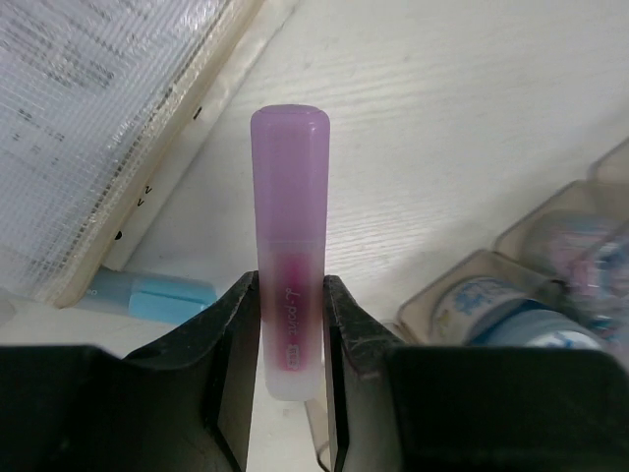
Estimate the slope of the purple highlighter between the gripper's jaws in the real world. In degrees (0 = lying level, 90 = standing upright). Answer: 7°
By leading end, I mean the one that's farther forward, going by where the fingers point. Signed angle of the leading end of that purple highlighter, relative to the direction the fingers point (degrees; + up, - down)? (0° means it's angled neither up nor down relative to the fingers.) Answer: 61
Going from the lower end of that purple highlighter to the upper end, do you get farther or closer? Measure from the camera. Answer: closer
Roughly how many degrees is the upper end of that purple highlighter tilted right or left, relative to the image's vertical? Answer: 0°
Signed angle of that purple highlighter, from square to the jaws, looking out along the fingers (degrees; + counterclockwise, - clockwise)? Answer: -1
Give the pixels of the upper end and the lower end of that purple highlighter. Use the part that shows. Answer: (291, 104) and (291, 401)
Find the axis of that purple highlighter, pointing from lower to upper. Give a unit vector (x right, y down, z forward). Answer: (0.02, -0.93, -0.36)
